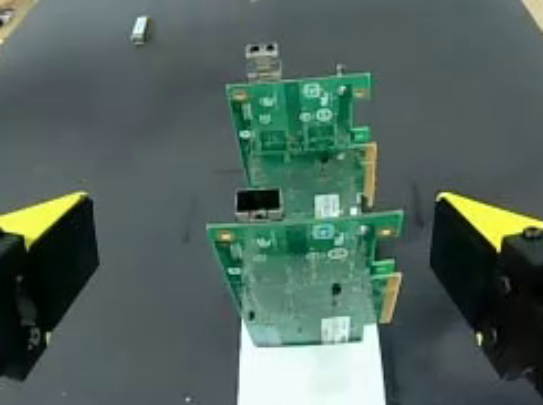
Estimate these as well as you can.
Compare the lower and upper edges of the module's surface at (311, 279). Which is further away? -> Lower.
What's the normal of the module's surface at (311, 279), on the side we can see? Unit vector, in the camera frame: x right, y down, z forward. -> [-0.01, 0.79, -0.61]
